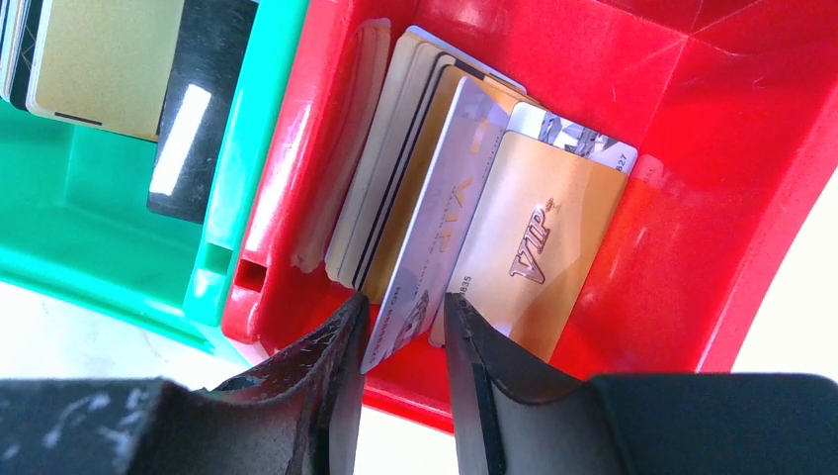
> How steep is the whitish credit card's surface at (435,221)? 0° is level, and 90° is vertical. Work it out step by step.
Normal (right, down, forward): [0.83, 0.36, -0.42]
Up: [-0.05, 0.20, -0.98]
Result: 64°
